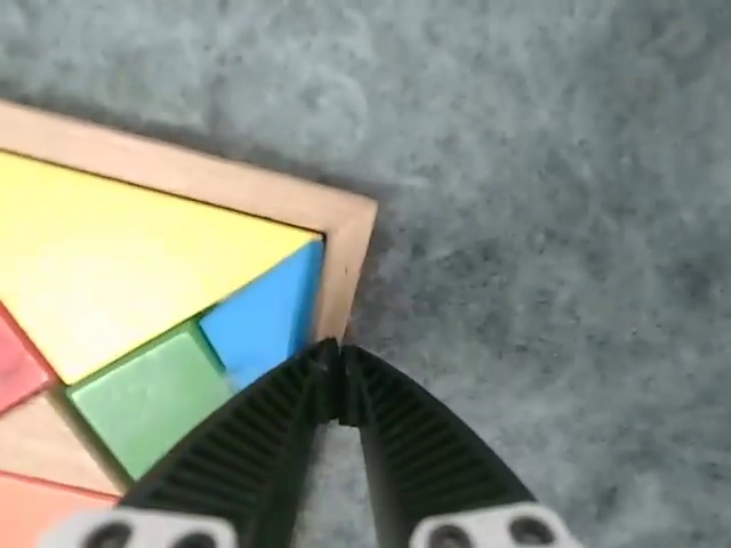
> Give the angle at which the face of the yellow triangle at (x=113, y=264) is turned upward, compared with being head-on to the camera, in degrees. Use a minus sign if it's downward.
-13
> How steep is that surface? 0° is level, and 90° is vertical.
4°
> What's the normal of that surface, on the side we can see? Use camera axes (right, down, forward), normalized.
(0.00, 0.22, -0.97)
